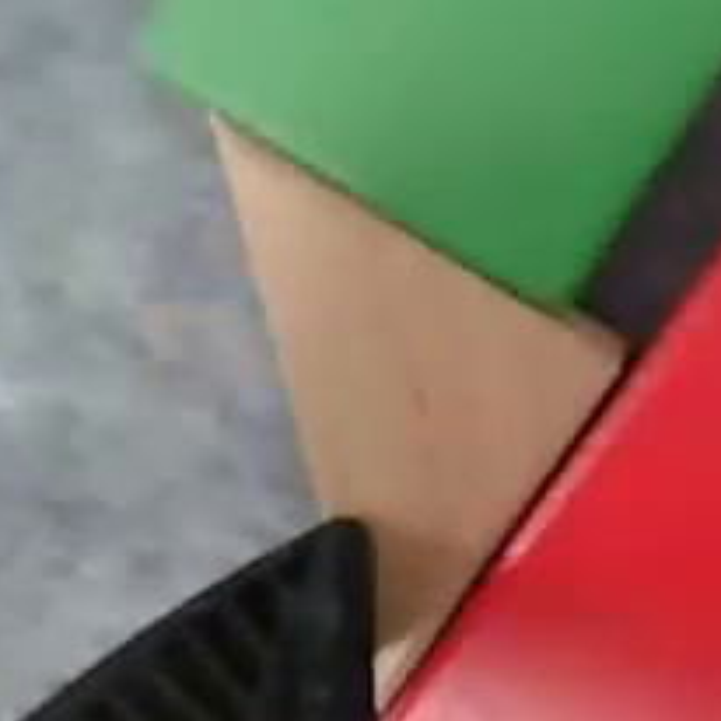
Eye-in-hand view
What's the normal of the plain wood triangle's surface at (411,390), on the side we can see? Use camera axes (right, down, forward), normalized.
[-0.30, 0.34, -0.89]
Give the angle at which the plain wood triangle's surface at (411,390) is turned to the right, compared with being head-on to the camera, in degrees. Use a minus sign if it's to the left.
-17
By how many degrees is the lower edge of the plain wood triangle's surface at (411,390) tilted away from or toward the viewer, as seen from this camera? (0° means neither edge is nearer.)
Away by 22°
